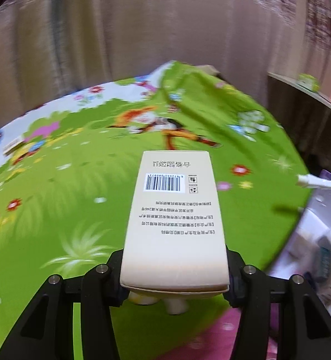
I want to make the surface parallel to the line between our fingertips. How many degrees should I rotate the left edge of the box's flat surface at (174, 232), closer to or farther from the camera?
0°

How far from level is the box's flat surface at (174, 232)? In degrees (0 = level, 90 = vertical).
2°

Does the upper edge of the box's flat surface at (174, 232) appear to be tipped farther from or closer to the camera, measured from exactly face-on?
farther from the camera

